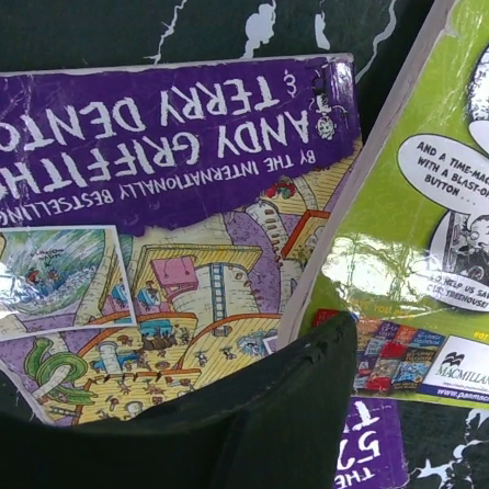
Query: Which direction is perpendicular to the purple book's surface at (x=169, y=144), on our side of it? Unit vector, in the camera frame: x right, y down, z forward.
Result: (-0.11, 0.41, -0.91)
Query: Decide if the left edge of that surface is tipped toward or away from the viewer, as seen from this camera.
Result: Away from the viewer.
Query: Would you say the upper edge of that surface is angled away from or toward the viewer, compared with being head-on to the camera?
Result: Toward the viewer.
